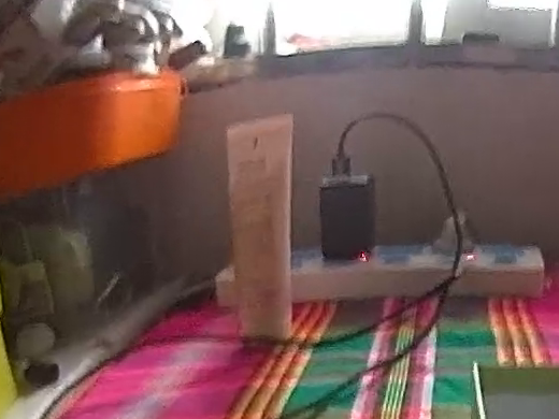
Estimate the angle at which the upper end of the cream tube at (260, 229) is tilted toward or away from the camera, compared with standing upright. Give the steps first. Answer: Ends: upper (261, 118); lower (266, 341)
Axis, lower to upper (right, down, forward): [-0.06, -1.00, -0.04]
Up: [-0.09, -0.99, -0.14]
Result: 5° away.
